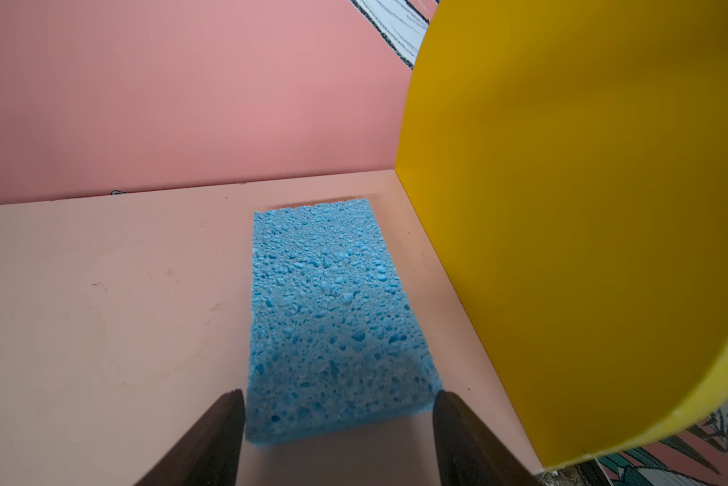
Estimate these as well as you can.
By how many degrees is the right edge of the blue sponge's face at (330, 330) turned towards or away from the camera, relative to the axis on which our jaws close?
1 degree towards the camera.
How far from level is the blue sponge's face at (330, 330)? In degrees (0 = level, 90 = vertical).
0 degrees.
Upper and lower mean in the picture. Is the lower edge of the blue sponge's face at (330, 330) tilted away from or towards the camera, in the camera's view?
Towards the camera.
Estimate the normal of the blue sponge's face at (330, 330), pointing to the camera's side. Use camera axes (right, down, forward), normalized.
x=0.06, y=-0.70, z=-0.71
